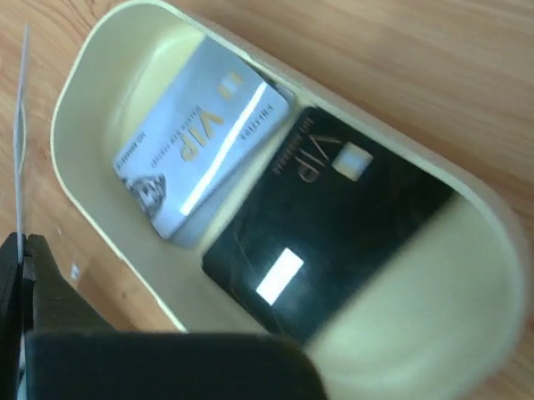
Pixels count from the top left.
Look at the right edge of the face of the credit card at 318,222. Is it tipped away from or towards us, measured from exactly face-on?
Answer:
towards
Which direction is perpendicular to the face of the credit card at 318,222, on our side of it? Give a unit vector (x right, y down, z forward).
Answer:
(-0.45, 0.06, -0.89)
